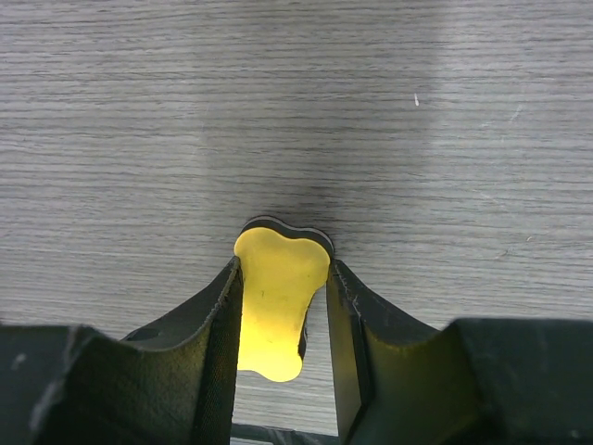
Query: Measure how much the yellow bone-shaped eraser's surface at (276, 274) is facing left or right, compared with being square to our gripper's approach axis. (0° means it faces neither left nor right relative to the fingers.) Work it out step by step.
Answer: Normal (right, down, forward): [-0.11, 0.23, -0.97]
Fingers: [-0.01, -0.77, 0.64]
Result: left by 8°
